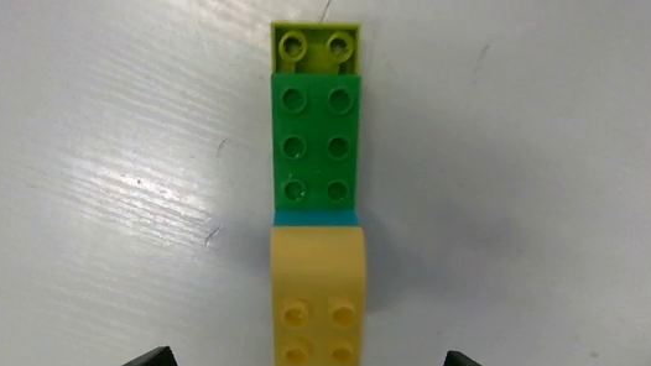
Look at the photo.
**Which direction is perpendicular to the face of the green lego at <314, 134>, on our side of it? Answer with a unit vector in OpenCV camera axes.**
x=0.06, y=0.22, z=-0.97

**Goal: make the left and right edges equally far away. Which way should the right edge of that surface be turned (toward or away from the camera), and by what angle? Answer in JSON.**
{"turn": "toward", "degrees": 3}

